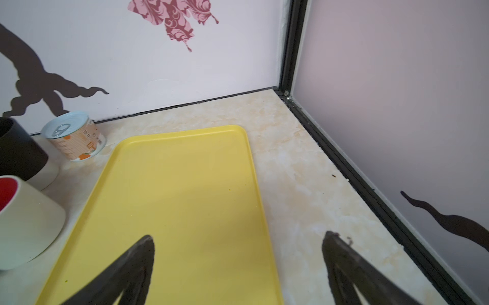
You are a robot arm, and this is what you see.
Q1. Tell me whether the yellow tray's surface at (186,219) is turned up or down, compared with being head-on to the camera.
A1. up

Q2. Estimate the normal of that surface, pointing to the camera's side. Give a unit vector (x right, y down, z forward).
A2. (-0.03, -0.67, -0.74)

